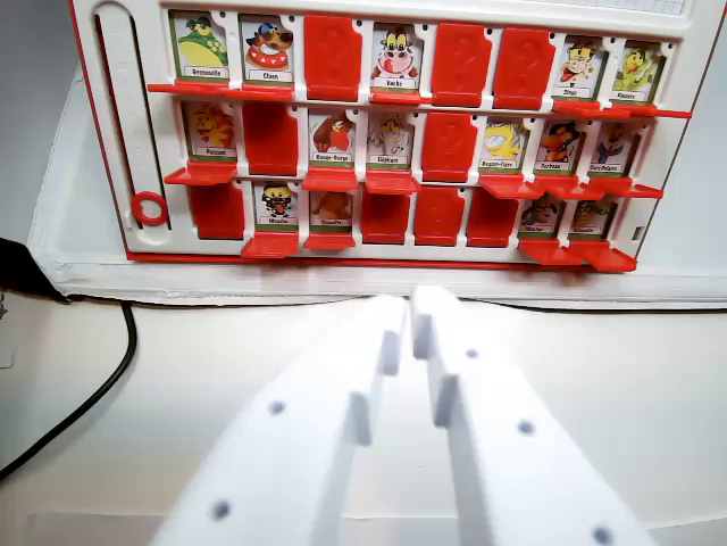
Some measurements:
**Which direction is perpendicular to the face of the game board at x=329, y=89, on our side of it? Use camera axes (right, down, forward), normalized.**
[0.05, 0.48, -0.88]

